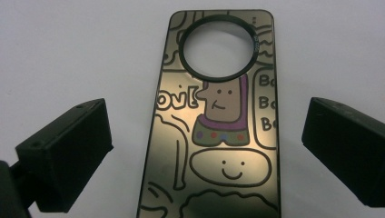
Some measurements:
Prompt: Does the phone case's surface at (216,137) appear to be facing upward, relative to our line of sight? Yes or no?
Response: Yes.

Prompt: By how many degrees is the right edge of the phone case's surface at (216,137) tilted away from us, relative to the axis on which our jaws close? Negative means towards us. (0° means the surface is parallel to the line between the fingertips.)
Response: -7

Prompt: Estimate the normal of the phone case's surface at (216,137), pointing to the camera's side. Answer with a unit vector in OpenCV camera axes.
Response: (-0.11, -0.32, -0.94)

